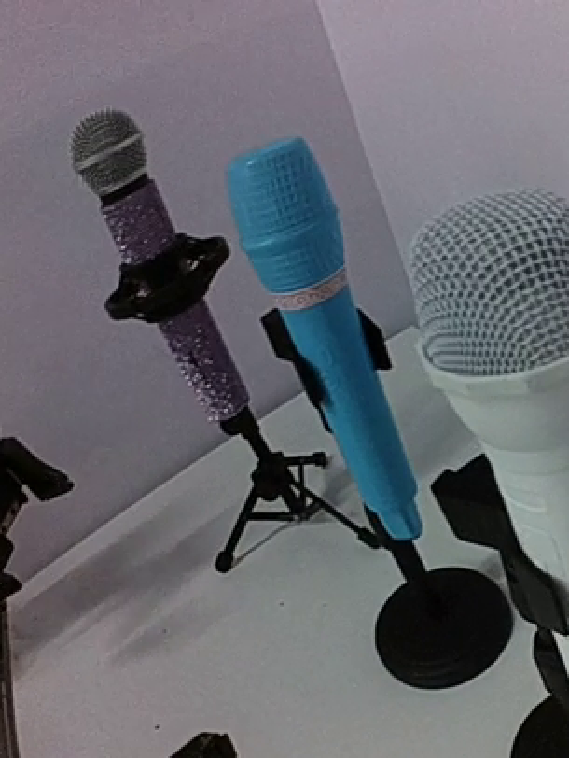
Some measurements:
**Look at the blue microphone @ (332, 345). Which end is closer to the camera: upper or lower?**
upper

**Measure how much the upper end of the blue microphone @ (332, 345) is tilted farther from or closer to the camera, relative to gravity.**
4° closer

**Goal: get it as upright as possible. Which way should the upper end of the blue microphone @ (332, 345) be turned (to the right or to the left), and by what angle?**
turn it 1° left

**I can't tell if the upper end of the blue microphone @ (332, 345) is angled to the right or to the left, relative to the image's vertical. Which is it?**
left

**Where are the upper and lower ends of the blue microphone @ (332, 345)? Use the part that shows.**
(258, 148) and (414, 539)

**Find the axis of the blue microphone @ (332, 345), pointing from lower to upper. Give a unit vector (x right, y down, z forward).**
(-0.38, -0.79, -0.48)

